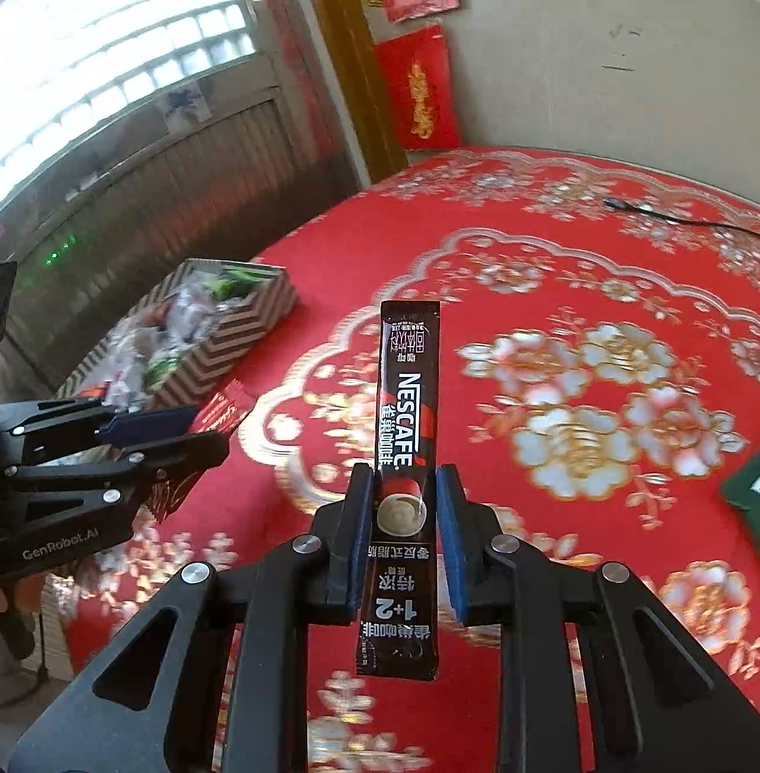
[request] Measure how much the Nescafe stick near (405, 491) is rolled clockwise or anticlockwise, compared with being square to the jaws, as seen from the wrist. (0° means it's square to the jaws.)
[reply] Clockwise by 3°
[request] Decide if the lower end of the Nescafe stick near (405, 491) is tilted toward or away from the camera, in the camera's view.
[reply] Toward the camera
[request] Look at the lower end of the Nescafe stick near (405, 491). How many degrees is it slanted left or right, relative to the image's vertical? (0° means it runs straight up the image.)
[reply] Left by 2°
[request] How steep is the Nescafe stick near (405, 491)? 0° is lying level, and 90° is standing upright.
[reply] 10°
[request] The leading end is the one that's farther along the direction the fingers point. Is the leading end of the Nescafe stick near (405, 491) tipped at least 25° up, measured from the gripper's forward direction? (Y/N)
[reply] Y
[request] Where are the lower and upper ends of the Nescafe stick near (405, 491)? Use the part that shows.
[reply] (396, 680) and (412, 299)
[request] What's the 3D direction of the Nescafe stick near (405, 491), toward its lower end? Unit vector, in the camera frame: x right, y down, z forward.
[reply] (-0.07, 0.86, -0.50)
